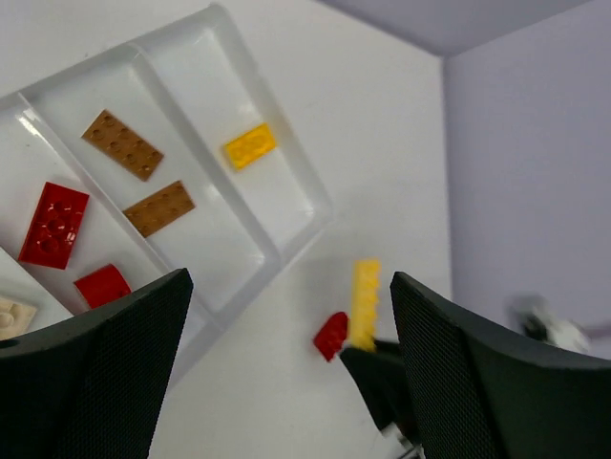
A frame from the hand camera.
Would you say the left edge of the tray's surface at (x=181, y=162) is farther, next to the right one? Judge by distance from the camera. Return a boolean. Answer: false
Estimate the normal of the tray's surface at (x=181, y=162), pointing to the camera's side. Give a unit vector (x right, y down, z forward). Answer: [0.65, 0.00, -0.76]
